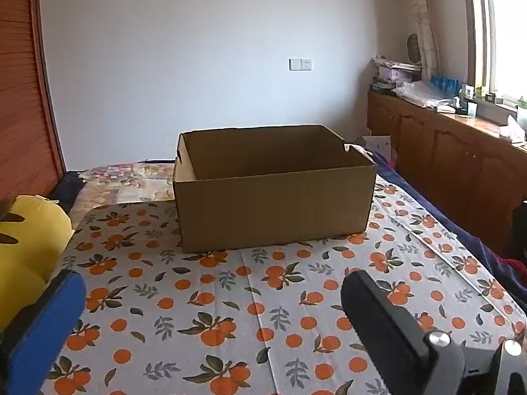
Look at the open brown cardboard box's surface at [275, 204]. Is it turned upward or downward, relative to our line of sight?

down

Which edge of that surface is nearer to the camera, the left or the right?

left

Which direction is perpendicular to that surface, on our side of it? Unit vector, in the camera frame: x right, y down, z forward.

(0.21, 0.50, -0.84)

